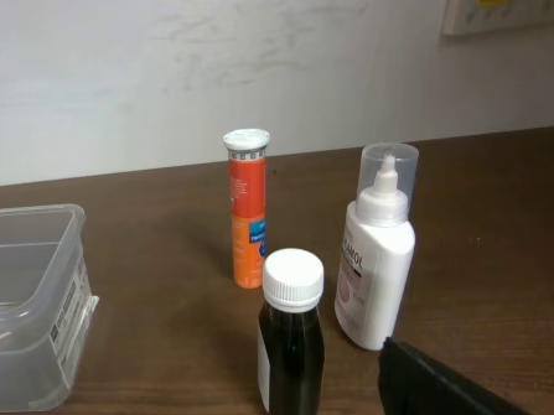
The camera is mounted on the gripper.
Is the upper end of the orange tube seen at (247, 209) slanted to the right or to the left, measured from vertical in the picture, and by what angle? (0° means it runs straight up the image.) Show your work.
Ends: upper (245, 129); lower (249, 287)
Result: left by 1 degree
